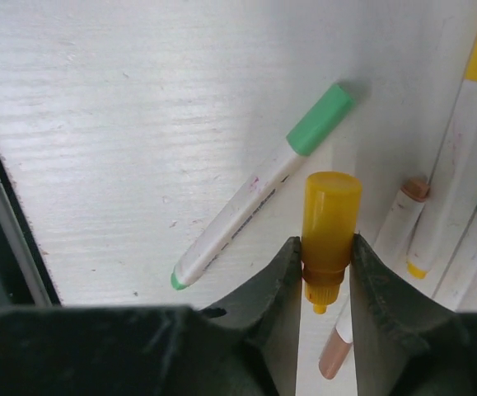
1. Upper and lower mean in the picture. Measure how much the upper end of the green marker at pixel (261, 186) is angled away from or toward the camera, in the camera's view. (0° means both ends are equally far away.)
25 degrees toward
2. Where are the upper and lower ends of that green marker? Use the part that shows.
(344, 91) and (173, 287)
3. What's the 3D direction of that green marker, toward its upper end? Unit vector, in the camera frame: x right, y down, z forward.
(0.58, -0.69, -0.44)
